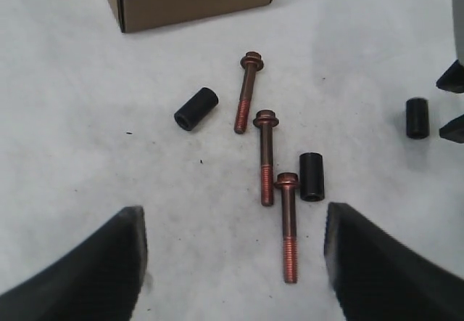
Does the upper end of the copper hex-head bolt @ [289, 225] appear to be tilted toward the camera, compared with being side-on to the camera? no
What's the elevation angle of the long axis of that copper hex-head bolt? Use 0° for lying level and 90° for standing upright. 3°
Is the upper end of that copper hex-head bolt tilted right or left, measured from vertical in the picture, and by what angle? 2° left
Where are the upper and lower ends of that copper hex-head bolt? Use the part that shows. [287, 173] and [291, 283]
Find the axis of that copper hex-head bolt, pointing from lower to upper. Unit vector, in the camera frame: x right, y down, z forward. x=0.03, y=-0.95, z=0.32
